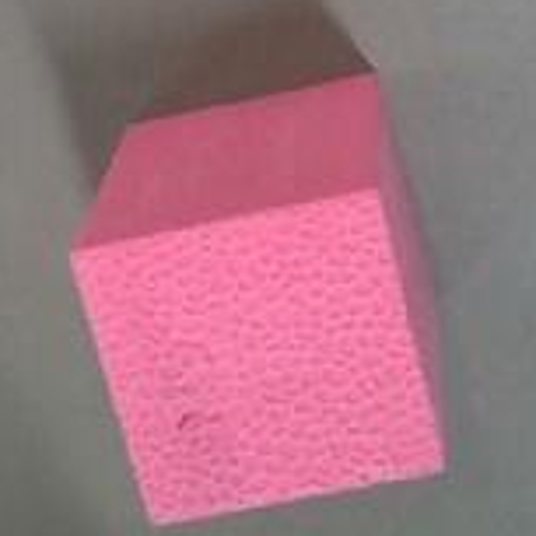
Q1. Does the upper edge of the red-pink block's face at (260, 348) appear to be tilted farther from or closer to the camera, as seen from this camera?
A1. Closer

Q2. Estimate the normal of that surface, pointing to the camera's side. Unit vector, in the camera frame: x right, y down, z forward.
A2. [-0.08, 0.46, -0.88]

